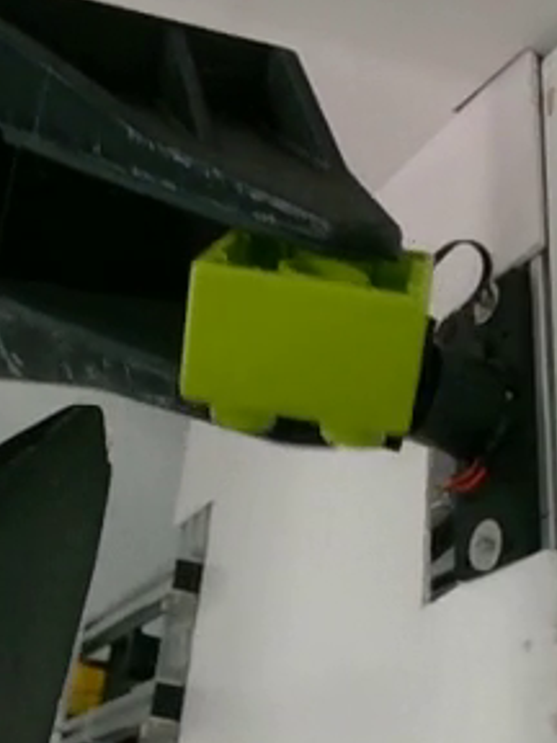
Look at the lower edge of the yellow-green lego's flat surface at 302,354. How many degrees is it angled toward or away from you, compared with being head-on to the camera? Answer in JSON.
{"direction": "away", "degrees": 15}
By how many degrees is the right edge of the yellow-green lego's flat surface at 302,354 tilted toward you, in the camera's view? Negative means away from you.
6
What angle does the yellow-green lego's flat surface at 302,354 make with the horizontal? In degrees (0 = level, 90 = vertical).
69°
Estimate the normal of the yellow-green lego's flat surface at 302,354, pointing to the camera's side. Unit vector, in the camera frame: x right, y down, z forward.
[-0.12, 0.27, -0.96]
